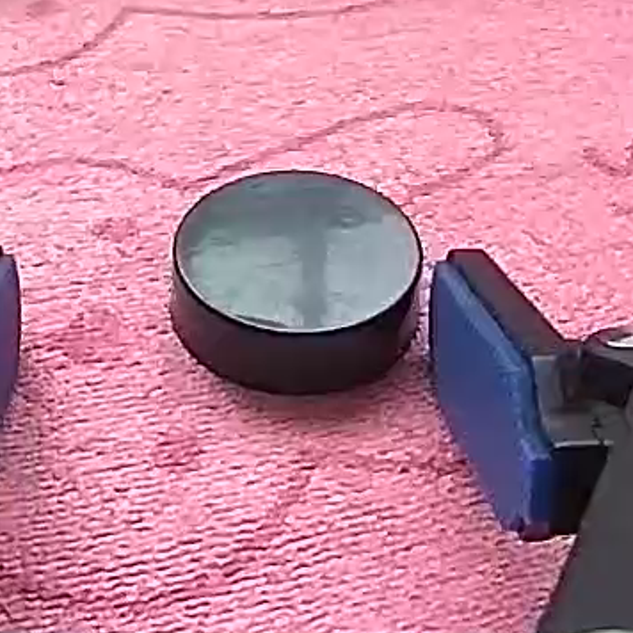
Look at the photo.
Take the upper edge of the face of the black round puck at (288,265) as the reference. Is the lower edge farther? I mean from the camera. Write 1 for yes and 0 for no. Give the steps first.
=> Normal (right, down, forward): [0.04, -0.70, -0.71]
Result: 0
